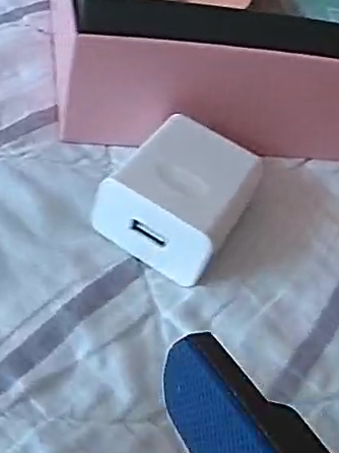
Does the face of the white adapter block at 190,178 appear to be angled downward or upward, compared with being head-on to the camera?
up
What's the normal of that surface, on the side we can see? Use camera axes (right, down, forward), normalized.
[0.30, -0.67, -0.68]
